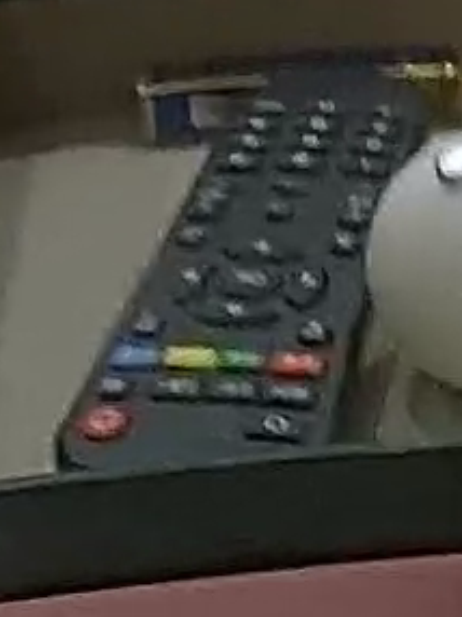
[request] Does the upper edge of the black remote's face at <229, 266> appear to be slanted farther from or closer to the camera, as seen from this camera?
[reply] Farther from the camera
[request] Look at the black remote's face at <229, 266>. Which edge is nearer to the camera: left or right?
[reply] The right edge
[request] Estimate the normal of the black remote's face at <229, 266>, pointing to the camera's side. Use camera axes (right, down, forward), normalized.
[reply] x=-0.12, y=-0.82, z=-0.56
